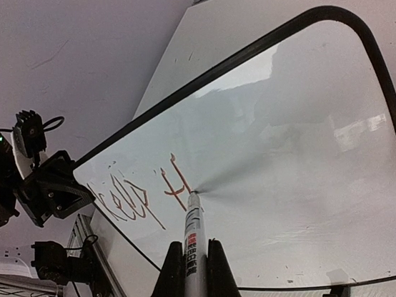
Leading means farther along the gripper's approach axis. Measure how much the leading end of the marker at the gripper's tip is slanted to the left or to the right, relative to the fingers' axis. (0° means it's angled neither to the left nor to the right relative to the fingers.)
1° to the left
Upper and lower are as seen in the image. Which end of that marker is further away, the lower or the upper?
the upper end
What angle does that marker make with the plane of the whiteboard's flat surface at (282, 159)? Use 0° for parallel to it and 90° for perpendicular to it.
51°
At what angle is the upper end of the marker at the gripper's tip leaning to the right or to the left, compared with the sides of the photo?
1° to the left
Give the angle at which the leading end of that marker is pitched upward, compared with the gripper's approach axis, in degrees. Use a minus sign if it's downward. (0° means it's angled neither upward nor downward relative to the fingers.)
-24
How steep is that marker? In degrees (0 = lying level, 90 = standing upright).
34°
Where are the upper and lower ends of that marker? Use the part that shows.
(194, 192) and (195, 296)
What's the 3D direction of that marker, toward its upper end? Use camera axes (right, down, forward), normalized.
(-0.02, -0.13, 0.99)
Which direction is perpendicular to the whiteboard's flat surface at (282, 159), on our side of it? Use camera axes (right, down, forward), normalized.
(-0.41, 0.56, -0.72)
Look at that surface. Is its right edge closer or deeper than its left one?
closer
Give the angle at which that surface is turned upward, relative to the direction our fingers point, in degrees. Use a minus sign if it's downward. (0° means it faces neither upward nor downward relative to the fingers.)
-6
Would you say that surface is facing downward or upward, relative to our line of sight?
downward
